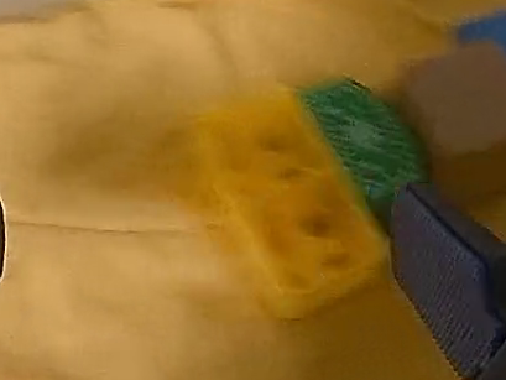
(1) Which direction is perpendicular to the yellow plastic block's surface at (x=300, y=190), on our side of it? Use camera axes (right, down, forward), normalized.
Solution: [-0.04, -0.41, -0.91]
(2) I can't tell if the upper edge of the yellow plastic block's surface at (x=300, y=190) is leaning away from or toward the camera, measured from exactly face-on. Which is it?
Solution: Away
